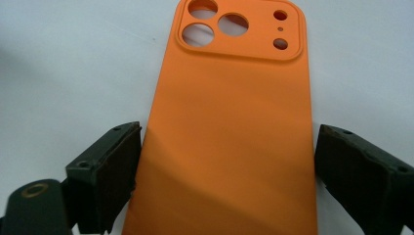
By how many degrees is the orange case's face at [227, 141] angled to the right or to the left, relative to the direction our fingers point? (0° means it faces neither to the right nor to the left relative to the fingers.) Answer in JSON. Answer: {"direction": "left", "degrees": 2}
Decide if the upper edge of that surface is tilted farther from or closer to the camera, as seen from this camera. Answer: Farther
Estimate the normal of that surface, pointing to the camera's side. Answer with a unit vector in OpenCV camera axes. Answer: x=-0.02, y=-0.35, z=-0.94
